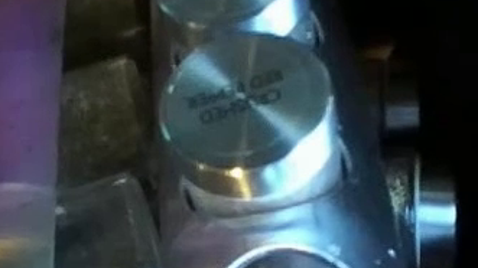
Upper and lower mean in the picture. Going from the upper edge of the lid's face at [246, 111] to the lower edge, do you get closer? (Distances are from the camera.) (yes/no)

Yes

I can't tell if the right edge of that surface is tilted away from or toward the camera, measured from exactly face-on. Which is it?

Toward the camera

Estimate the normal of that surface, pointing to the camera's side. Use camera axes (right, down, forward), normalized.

[-0.26, -0.66, -0.70]

